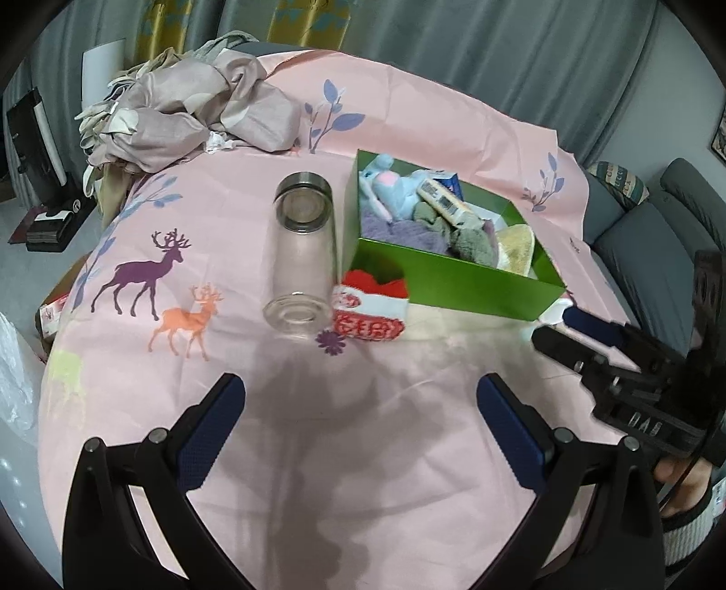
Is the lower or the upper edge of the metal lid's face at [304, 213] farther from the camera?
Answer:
the lower edge
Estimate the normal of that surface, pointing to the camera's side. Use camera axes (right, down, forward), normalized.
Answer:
[0.03, 0.83, -0.56]
